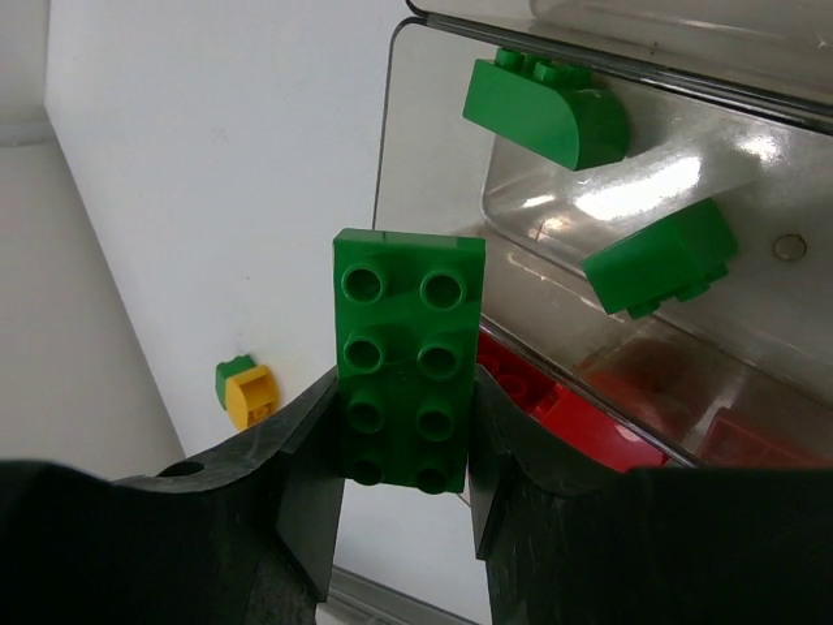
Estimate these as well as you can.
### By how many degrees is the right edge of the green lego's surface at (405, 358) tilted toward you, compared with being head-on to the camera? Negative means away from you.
6

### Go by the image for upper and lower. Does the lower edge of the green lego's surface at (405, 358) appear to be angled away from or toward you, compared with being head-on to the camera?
away

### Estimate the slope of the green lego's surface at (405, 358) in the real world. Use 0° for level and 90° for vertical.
43°

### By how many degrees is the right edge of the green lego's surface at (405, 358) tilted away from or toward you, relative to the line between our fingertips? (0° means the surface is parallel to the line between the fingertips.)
toward by 2°

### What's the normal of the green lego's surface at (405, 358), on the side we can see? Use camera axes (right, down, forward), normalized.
[-0.07, 0.37, -0.93]

